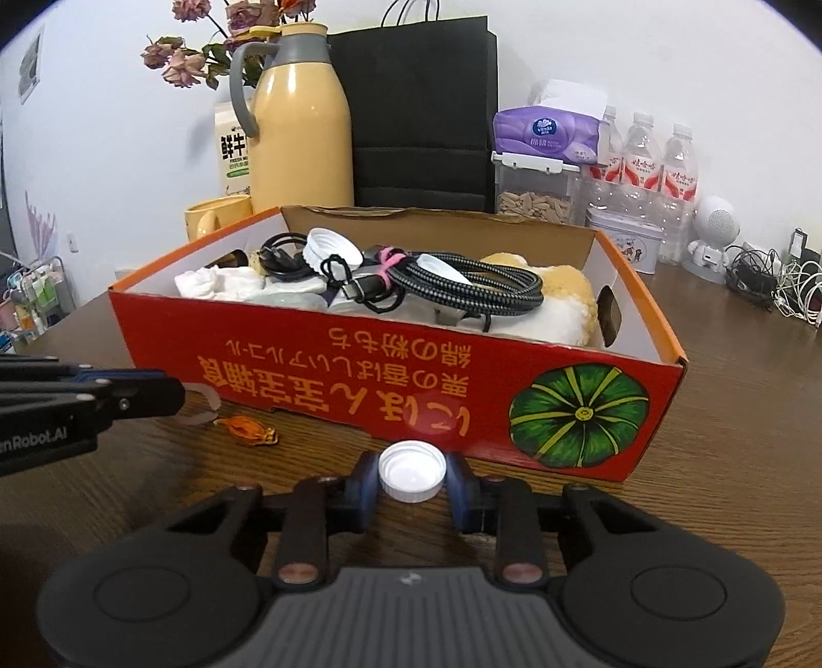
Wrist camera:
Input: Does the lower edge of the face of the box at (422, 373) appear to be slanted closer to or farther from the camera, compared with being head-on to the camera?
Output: Farther from the camera.
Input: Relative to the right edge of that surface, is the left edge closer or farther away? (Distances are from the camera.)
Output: Farther away.
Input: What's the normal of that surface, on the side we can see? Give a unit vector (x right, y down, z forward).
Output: x=-0.27, y=0.51, z=-0.82
